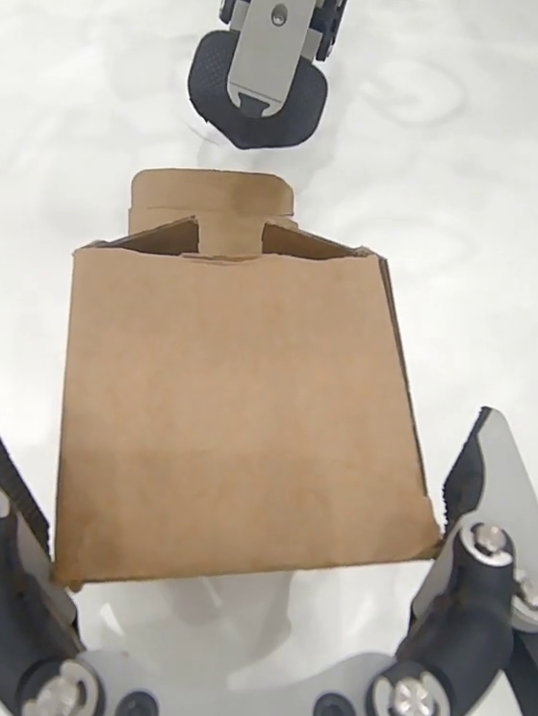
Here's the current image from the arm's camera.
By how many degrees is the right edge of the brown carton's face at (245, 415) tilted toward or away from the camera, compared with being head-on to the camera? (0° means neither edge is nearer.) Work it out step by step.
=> Normal (right, down, forward): [0.15, -0.46, -0.88]
Result: 7 degrees away from the camera
